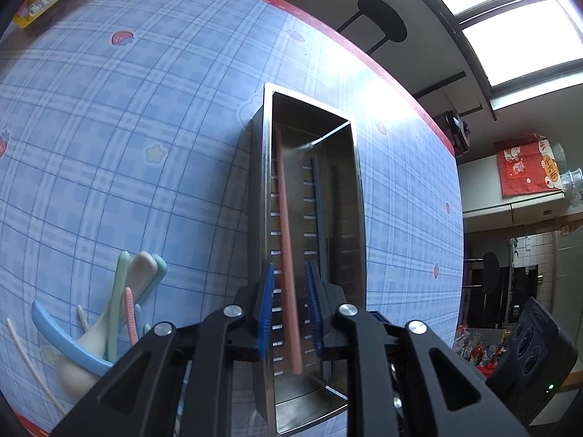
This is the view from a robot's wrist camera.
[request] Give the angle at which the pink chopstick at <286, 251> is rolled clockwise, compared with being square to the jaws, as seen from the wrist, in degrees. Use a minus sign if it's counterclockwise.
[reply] -5
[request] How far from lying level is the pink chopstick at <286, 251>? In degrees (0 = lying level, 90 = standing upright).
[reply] 1 degree.
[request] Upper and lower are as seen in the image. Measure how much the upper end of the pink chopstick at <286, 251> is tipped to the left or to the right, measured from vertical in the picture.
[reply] Left by 4 degrees.
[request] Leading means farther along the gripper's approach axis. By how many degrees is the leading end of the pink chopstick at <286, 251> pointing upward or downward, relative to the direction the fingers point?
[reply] Up by 66 degrees.
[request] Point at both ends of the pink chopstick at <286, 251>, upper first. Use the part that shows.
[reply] <278, 127> and <295, 374>
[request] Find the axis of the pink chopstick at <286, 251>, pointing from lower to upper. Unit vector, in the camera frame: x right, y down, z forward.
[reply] (-0.07, -0.99, 0.13)
